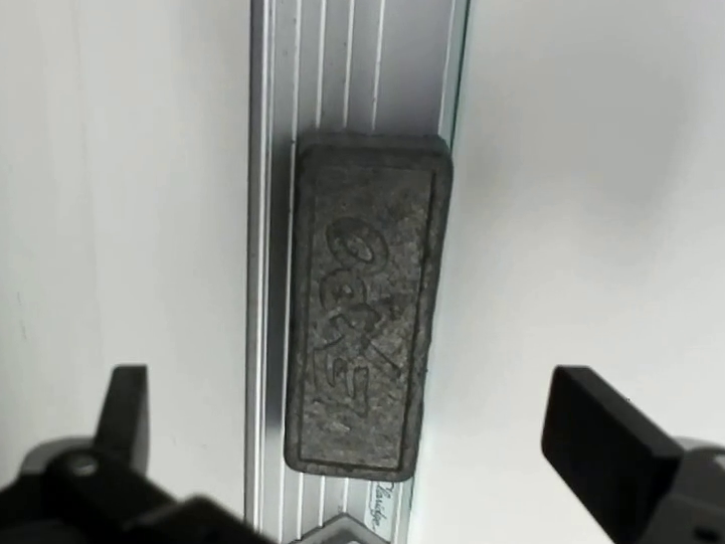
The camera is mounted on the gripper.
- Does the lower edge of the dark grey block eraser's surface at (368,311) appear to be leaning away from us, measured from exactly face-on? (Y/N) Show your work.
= Normal (right, down, forward): (0.03, 0.30, -0.95)
Result: Y
